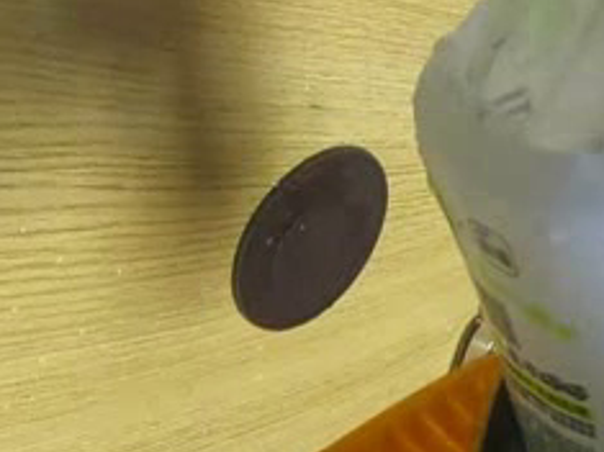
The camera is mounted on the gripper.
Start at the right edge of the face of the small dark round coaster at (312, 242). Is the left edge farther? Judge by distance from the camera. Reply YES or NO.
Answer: NO
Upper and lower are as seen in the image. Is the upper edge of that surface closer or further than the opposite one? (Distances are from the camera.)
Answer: Closer.
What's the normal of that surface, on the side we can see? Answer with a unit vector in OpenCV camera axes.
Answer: [0.77, 0.45, -0.46]
